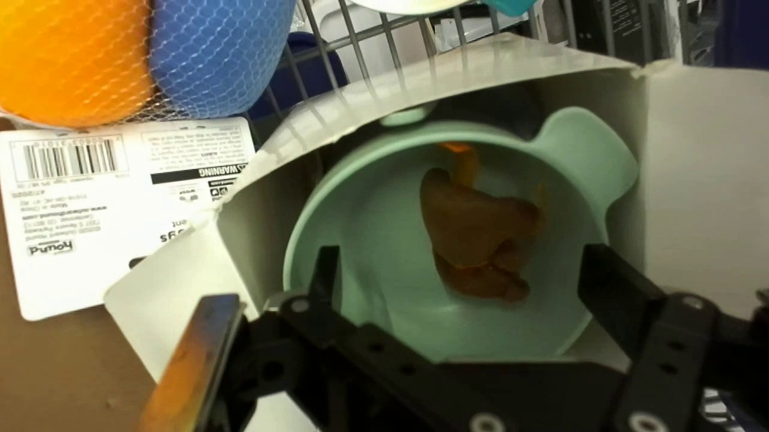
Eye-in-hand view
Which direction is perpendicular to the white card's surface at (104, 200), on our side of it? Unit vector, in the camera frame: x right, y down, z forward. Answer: [0.47, -0.26, -0.84]
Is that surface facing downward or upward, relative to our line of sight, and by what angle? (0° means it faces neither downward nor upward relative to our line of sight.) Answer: Up by 17°
